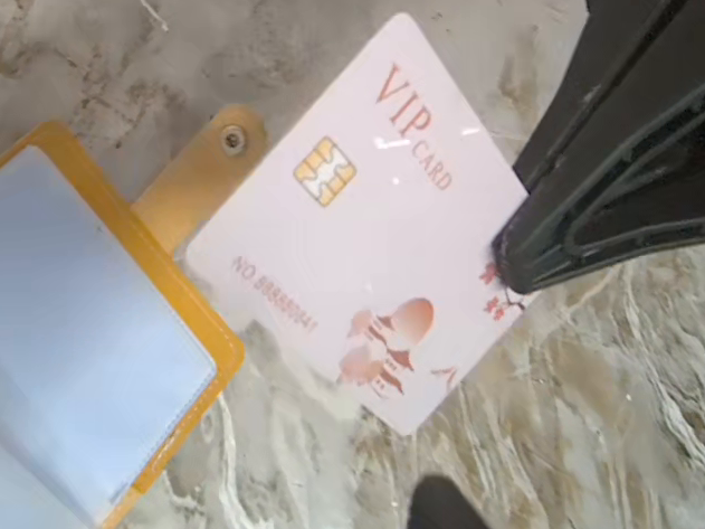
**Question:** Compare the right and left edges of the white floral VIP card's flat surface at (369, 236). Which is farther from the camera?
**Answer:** The right edge.

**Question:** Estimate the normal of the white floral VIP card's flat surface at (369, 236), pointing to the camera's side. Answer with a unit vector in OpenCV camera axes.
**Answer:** (0.55, 0.53, -0.65)

